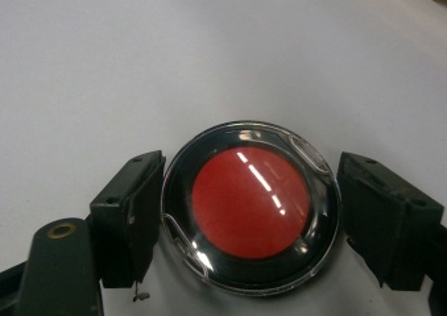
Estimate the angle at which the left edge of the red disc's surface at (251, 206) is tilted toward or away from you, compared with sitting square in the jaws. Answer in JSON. {"direction": "away", "degrees": 1}
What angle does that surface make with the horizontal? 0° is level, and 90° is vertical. 0 degrees
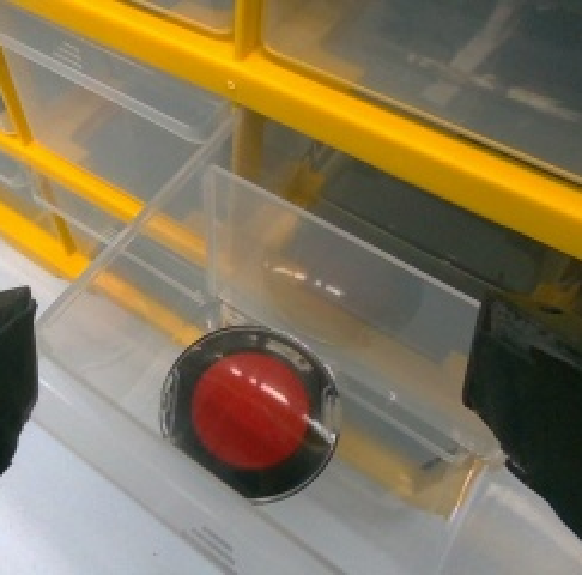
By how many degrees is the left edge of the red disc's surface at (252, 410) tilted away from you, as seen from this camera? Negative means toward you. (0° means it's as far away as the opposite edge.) 4
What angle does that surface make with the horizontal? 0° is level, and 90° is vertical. 14 degrees
